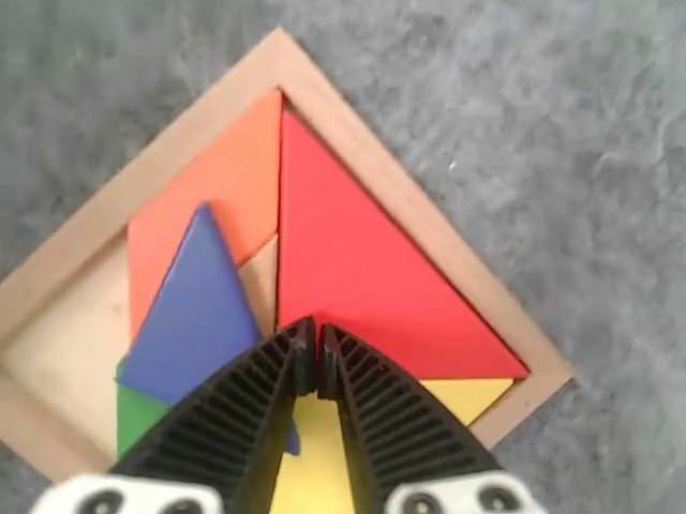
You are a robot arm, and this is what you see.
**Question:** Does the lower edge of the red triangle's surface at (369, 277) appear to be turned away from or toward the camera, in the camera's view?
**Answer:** away

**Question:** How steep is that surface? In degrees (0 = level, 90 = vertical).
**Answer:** 1°

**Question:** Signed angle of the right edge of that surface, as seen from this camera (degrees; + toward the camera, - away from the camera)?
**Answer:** -9

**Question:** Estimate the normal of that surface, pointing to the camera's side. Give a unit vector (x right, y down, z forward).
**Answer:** x=0.09, y=0.15, z=-0.98

